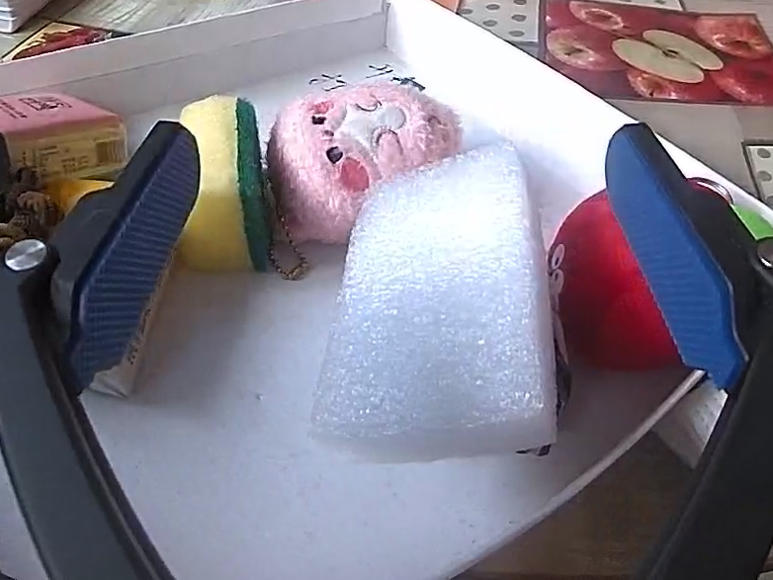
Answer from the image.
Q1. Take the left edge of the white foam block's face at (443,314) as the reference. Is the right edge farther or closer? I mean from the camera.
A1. closer

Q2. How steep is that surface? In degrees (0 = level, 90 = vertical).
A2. 21 degrees

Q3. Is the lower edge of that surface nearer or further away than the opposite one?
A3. nearer

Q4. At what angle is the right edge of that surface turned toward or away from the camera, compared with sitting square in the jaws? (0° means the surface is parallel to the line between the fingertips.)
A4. toward by 20 degrees

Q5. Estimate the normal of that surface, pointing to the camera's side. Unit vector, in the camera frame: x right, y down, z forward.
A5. [-0.35, -0.60, -0.72]

